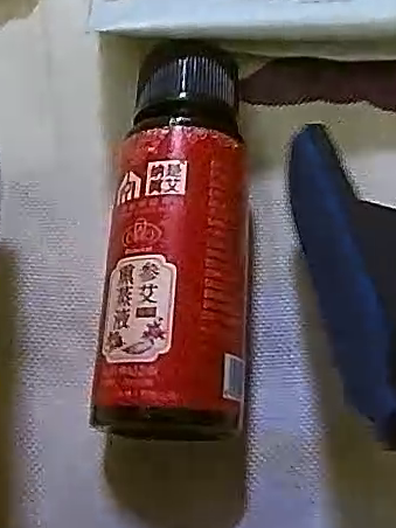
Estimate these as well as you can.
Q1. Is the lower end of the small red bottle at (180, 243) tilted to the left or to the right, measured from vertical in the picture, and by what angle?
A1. Left by 5°.

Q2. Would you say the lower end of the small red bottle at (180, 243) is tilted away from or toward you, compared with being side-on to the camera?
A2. Toward.

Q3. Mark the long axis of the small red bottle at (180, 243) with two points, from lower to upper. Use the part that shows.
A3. (160, 439) and (196, 45)

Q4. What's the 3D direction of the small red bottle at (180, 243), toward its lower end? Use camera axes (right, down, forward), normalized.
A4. [-0.07, 0.93, -0.37]

